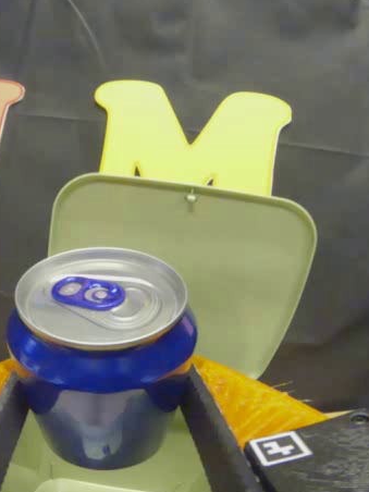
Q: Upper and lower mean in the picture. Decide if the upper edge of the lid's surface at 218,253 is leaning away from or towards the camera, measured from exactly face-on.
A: towards the camera
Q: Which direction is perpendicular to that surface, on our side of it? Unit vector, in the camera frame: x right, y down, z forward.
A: (0.00, 0.30, -0.95)
